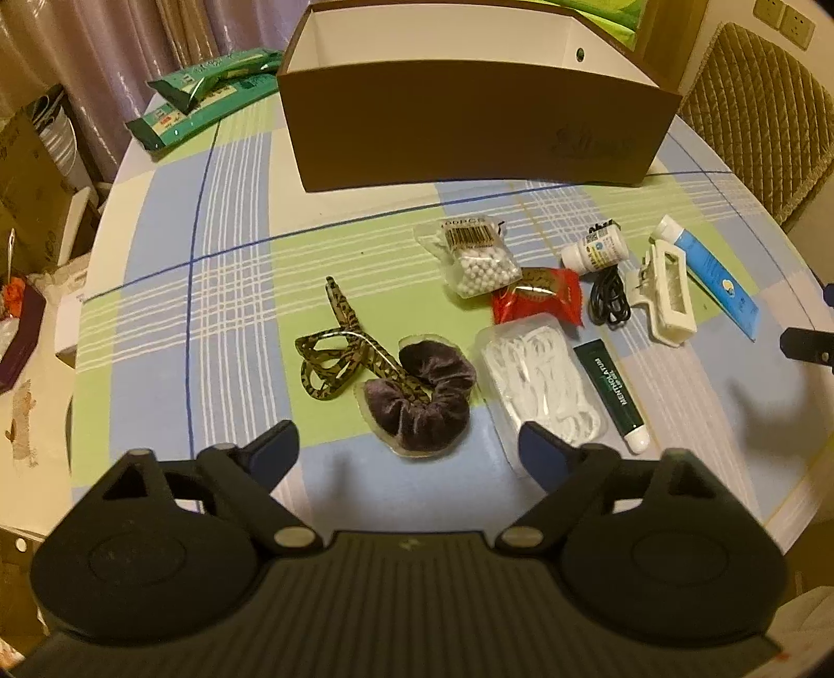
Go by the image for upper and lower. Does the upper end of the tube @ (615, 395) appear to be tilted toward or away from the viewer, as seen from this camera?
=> Away from the viewer
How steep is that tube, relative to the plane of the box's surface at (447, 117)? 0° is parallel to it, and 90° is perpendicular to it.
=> 82 degrees
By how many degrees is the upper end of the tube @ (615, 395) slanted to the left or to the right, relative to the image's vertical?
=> To the left by 28 degrees
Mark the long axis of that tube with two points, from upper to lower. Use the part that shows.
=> (585, 341) and (643, 451)
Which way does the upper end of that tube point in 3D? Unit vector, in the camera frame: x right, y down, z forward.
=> [-0.31, -0.80, 0.51]
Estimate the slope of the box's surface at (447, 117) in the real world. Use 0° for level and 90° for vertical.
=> 88 degrees
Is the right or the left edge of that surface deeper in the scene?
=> The right edge
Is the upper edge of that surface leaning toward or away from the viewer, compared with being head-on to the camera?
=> Toward the viewer
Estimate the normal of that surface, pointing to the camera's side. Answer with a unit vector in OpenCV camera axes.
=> [0.22, 0.88, -0.42]
